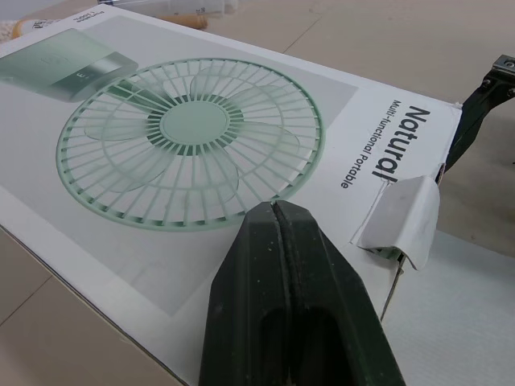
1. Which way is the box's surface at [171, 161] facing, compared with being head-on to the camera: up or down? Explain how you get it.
Normal (right, down, forward): (-0.01, -0.62, -0.78)
Result: Up.
